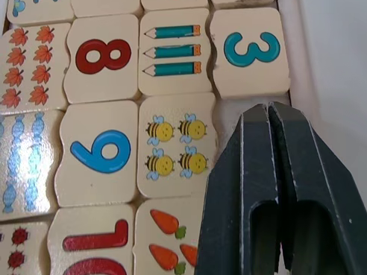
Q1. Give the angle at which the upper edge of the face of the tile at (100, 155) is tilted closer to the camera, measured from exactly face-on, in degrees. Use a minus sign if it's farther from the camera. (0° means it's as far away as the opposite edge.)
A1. -6

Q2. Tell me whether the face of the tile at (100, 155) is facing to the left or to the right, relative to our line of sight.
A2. left

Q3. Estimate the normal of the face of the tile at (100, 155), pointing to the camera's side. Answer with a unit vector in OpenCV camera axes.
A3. (-0.20, -0.14, -0.97)

